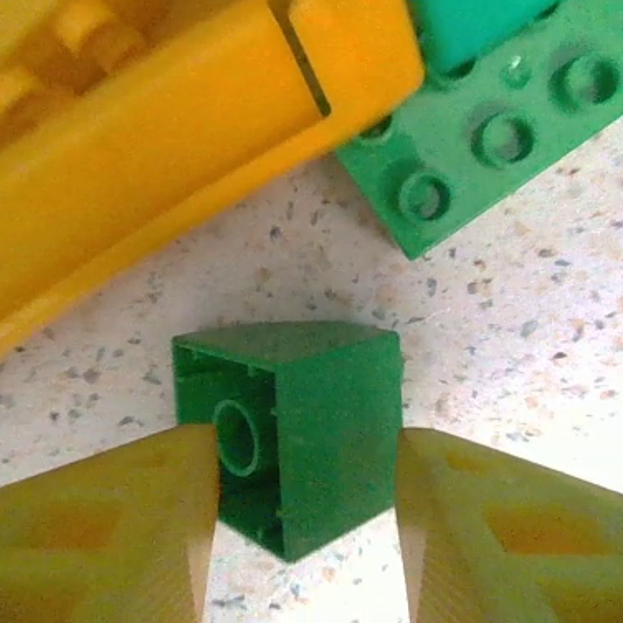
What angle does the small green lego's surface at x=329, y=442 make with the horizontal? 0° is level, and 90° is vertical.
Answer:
43 deg.
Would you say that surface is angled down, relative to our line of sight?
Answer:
Yes.
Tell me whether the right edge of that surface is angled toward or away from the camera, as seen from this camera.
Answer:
Away.
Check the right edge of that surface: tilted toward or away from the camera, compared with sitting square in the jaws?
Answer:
Away.
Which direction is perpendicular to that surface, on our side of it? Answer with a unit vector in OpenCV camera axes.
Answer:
(0.66, 0.11, -0.75)
